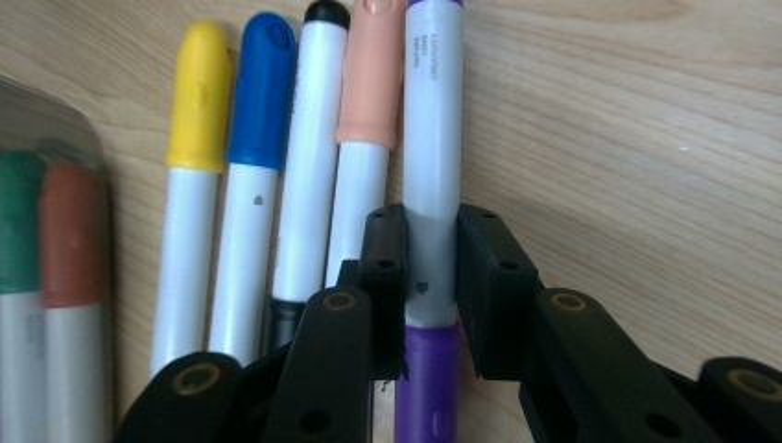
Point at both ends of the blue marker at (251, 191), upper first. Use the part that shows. (271, 13) and (233, 364)
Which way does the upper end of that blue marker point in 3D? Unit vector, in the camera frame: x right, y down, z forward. (0.12, -0.99, -0.04)
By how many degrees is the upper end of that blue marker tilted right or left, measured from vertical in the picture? 6° right
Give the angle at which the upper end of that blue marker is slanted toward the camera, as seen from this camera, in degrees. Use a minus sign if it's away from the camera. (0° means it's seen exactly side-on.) 0
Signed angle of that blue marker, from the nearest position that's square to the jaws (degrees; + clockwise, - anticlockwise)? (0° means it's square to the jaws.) 7
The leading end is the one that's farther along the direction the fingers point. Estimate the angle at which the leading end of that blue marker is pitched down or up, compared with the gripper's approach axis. 74° up
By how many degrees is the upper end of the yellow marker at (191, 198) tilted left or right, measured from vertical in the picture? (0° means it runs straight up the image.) 6° right
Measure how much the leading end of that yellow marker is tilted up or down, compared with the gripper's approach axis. 74° up
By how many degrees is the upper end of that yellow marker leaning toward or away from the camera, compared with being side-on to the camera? 3° toward
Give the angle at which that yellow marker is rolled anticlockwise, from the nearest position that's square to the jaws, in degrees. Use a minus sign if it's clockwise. -7
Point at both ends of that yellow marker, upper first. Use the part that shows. (211, 24) and (172, 372)
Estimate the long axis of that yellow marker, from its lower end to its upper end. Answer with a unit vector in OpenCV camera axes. (0.13, -0.99, -0.04)
